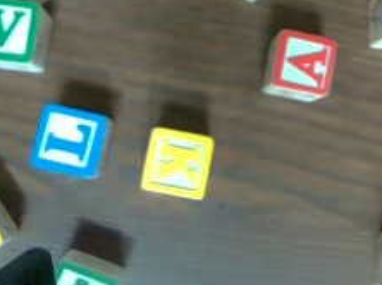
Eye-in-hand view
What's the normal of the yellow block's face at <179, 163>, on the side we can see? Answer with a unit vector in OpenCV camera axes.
(0.05, -0.02, -1.00)

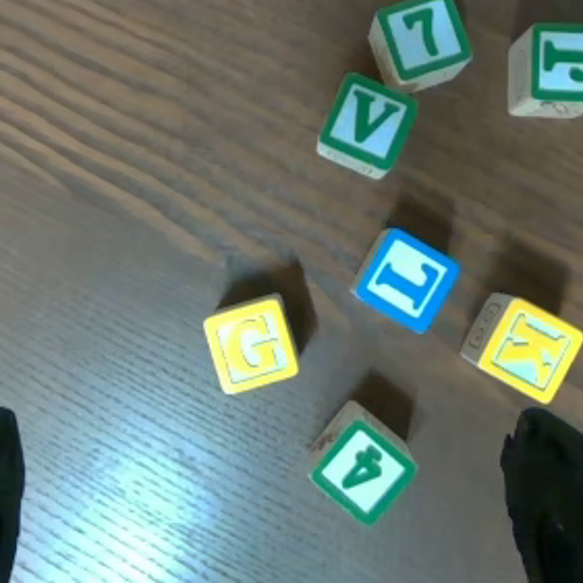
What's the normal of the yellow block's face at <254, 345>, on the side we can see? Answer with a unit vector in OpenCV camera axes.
(-0.02, 0.07, -1.00)

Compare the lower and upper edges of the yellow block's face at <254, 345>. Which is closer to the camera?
Upper

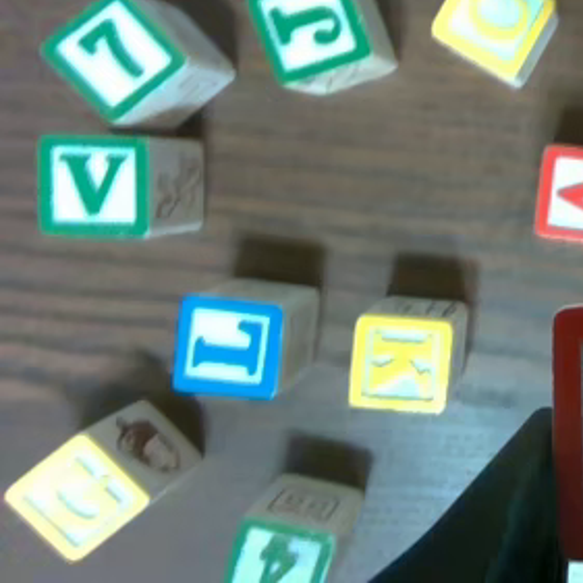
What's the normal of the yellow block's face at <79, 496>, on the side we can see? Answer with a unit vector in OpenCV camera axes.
(-0.38, 0.19, -0.90)

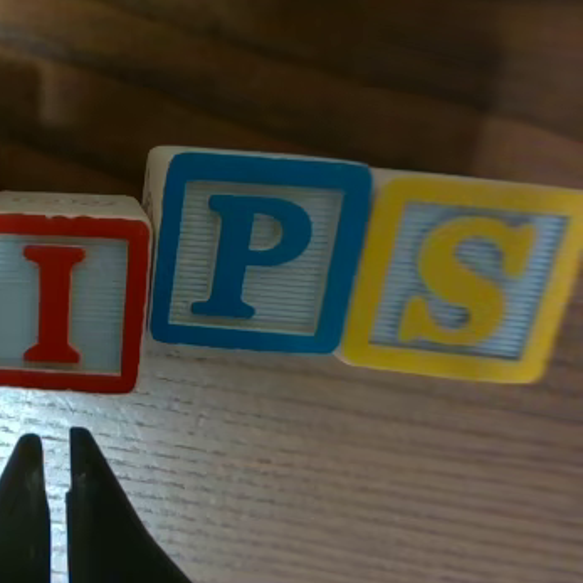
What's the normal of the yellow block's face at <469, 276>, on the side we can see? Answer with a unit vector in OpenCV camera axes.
(0.31, 0.27, -0.91)

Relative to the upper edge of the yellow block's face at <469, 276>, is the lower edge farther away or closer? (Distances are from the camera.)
Farther away

